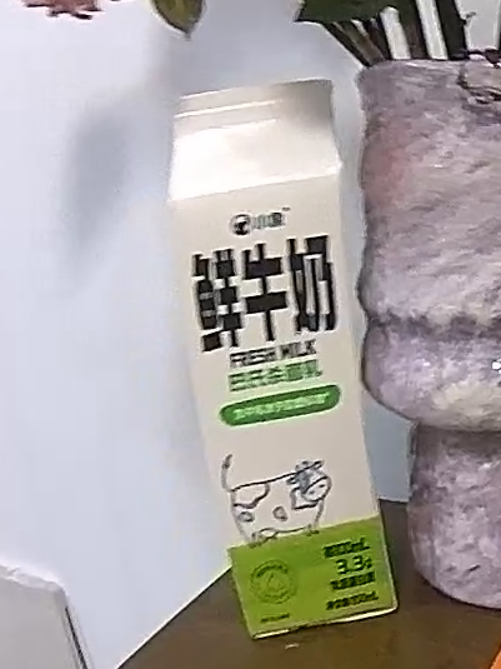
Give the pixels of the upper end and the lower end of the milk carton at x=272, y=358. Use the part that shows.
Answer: x=250, y=87 and x=321, y=626
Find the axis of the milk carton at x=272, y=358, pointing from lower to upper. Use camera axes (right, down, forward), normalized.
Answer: x=-0.15, y=-0.97, z=-0.21
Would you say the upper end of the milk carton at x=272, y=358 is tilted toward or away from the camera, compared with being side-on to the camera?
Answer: toward the camera
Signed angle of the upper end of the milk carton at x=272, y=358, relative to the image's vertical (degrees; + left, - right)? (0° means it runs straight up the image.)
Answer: 8
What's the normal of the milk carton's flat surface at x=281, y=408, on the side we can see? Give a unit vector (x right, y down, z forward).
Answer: x=-0.02, y=0.24, z=-0.97
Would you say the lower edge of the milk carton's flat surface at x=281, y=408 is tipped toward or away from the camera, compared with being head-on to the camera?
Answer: away from the camera
